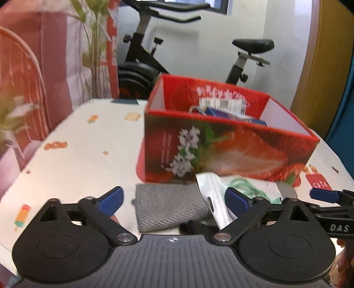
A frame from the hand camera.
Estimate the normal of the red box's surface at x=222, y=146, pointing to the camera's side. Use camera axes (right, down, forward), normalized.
x=-0.02, y=0.57, z=-0.82
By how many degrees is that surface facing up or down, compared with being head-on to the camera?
Down by 36°.
